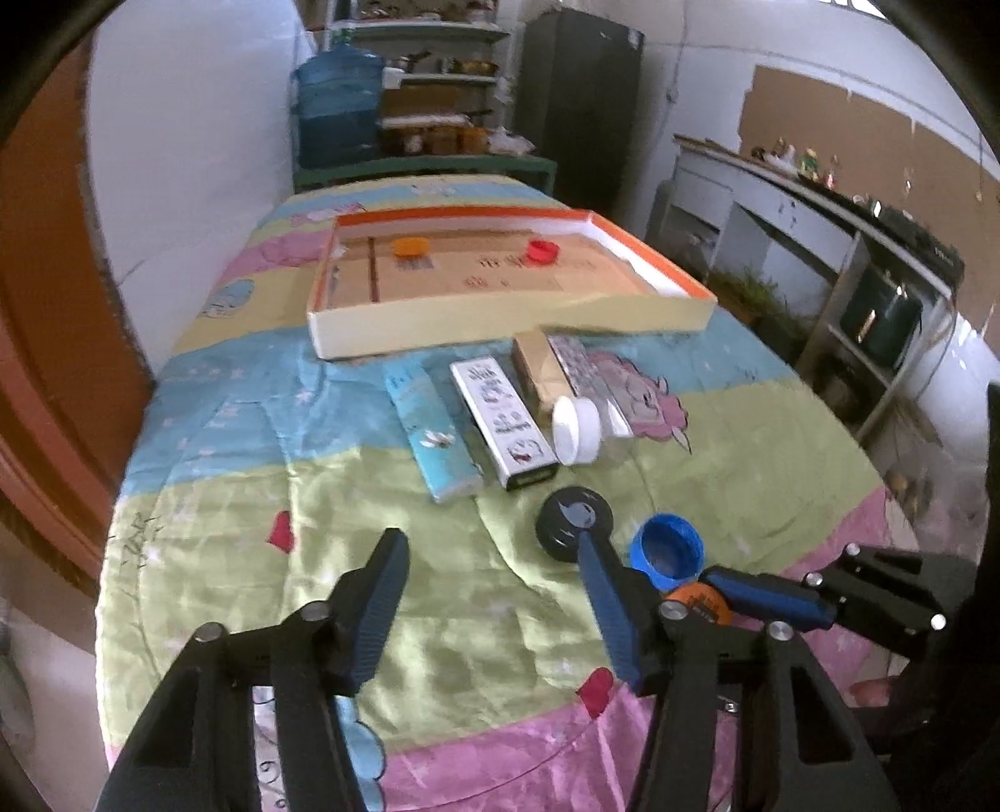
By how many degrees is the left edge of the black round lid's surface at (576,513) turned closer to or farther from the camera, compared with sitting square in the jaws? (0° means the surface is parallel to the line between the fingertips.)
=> closer by 2 deg
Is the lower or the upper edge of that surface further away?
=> upper
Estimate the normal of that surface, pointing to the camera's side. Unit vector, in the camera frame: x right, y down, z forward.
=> x=0.06, y=-0.73, z=-0.68
